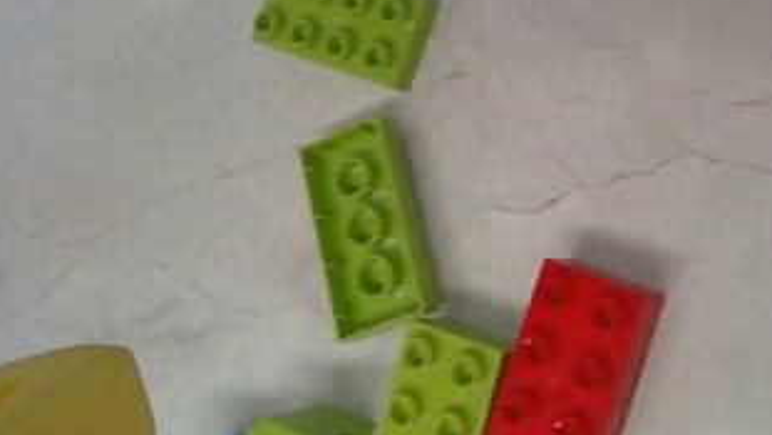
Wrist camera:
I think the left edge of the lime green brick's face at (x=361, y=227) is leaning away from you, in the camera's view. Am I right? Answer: yes
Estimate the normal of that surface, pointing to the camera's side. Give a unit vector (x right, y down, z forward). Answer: x=-0.51, y=-0.06, z=-0.86
